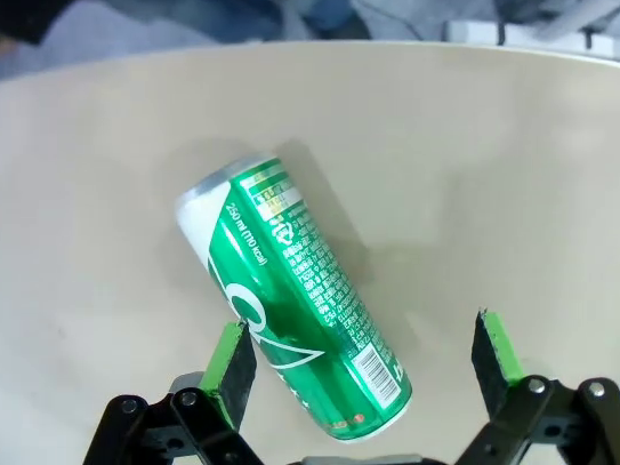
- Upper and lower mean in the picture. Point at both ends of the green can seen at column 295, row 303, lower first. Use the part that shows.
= column 378, row 432 and column 220, row 169
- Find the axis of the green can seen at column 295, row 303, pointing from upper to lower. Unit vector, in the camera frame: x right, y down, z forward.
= [0.48, 0.87, 0.13]
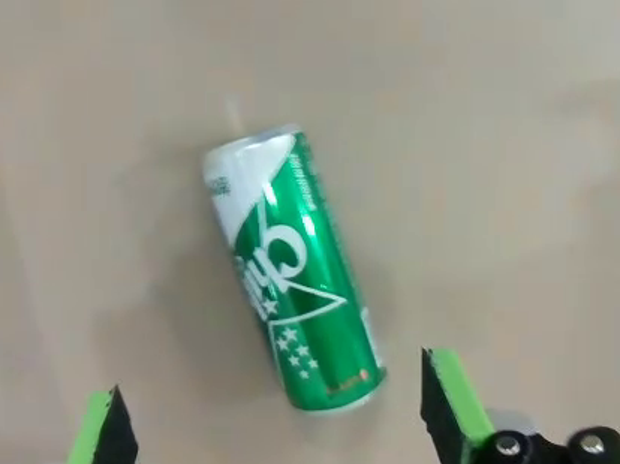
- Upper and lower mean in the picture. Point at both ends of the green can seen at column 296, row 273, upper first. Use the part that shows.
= column 248, row 136 and column 342, row 409
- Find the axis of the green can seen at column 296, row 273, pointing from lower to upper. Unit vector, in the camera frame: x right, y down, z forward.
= [-0.32, -0.94, -0.15]
